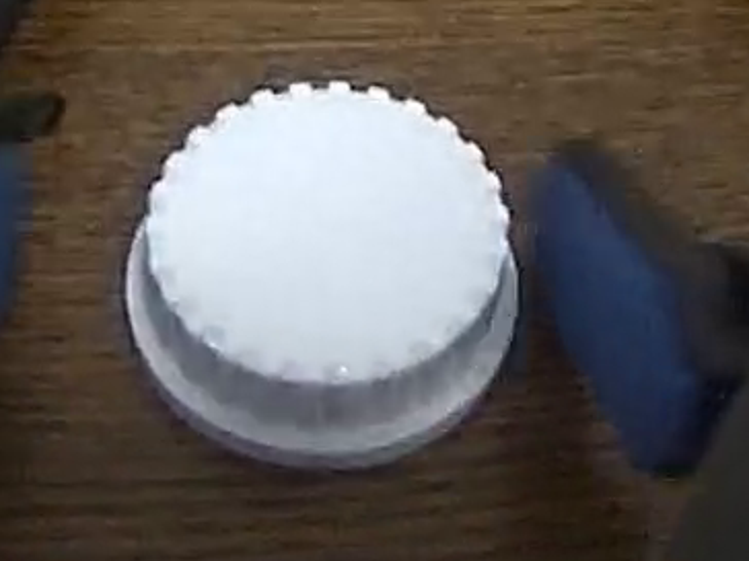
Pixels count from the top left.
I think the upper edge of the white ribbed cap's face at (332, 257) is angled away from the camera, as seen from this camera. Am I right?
Yes.
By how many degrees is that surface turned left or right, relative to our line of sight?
1° right.
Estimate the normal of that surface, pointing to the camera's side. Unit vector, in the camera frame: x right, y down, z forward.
x=0.04, y=-0.45, z=-0.89
